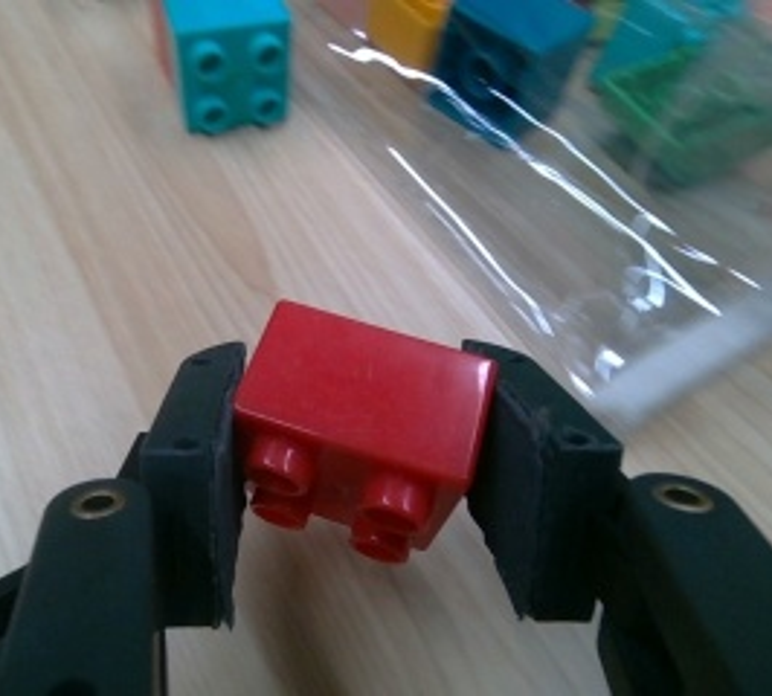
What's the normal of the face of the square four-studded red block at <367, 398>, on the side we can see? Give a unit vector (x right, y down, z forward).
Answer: (0.11, -0.48, -0.87)
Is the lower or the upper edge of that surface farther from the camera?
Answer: upper
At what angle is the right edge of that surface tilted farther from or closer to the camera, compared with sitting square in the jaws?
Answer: closer by 1°
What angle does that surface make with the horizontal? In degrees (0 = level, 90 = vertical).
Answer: 5°
